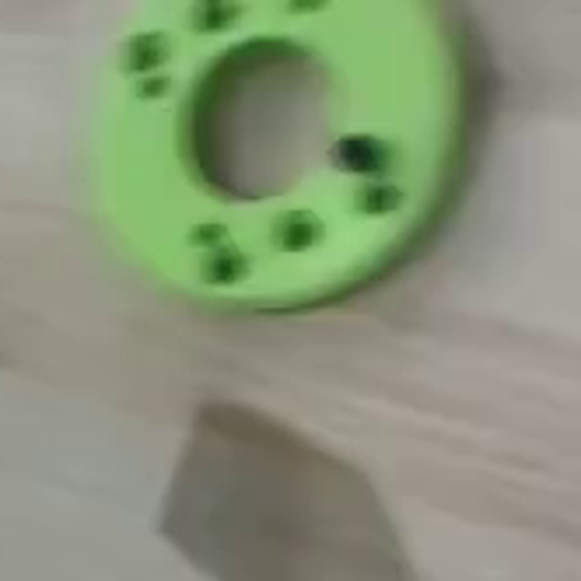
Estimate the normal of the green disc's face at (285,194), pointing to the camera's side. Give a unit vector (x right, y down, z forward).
(-0.29, -0.11, -0.95)
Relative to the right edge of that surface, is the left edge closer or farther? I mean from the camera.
Farther.
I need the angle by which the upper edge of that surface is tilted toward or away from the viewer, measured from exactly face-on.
10° away from the viewer.
